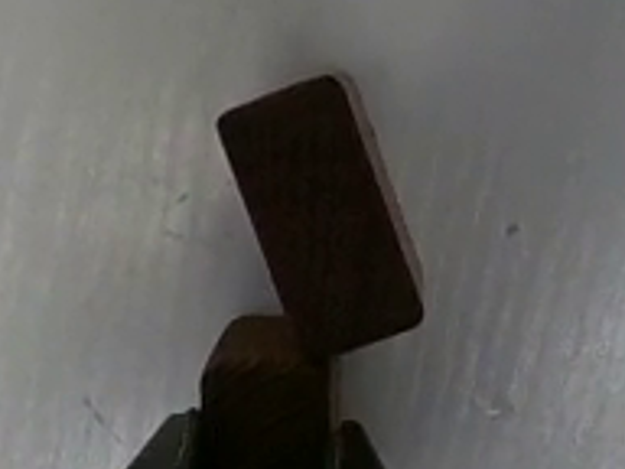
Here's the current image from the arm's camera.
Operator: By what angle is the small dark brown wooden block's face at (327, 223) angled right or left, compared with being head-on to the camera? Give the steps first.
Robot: Normal (right, down, forward): (-0.09, 0.13, -0.99)
Result: Left by 5°
